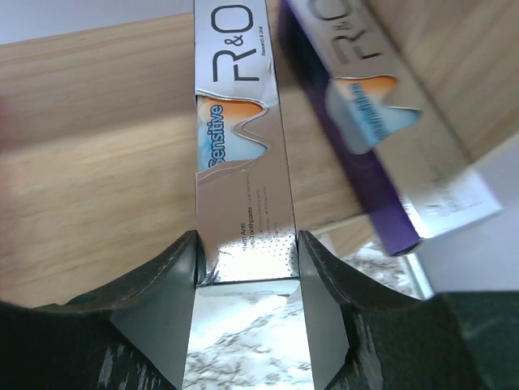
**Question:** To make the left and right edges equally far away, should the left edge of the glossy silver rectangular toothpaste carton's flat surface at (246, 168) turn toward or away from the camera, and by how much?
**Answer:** Turn it 2 degrees toward the camera.

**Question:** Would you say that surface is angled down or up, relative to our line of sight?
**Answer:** Up.

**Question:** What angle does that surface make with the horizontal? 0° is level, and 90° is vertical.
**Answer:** 3 degrees.

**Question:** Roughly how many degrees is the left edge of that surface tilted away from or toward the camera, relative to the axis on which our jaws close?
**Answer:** 1 degree toward.

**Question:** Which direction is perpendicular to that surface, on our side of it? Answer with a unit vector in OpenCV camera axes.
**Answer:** [0.00, -0.39, -0.92]

